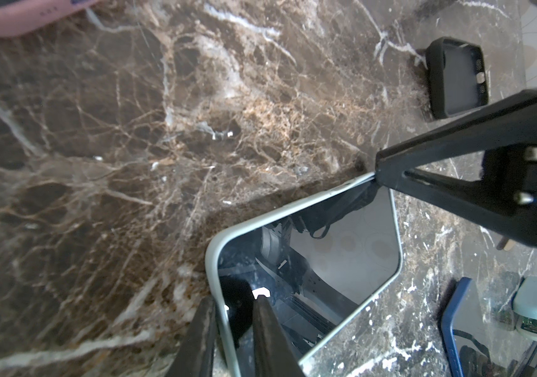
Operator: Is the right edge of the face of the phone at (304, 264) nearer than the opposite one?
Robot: No
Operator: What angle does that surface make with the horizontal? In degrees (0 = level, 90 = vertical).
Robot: 1°
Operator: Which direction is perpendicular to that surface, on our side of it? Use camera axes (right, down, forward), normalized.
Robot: x=0.62, y=-0.04, z=-0.78
